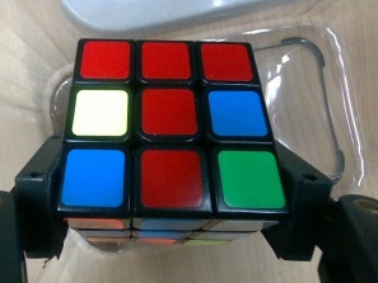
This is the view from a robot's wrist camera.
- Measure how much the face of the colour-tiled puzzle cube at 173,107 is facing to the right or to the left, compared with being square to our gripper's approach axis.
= to the left by 2 degrees
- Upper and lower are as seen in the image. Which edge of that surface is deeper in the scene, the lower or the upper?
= the upper edge
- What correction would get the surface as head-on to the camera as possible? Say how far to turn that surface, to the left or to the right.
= turn it to the left by 8 degrees
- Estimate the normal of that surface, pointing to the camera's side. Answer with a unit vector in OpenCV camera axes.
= (0.17, -0.44, -0.88)
